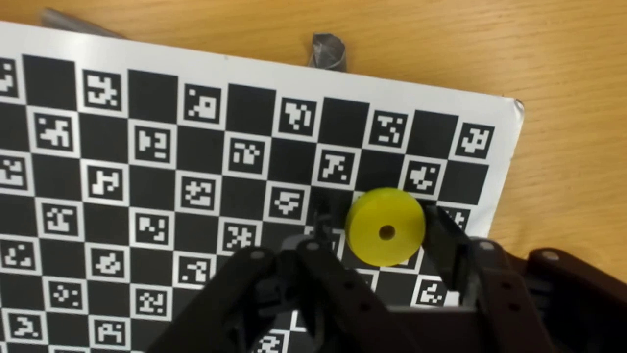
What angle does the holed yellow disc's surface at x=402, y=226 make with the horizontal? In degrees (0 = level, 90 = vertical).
2 deg
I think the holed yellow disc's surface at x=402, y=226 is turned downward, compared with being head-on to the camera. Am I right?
yes
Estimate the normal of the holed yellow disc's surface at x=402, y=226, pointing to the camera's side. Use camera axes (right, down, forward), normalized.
(0.06, 0.26, -0.96)
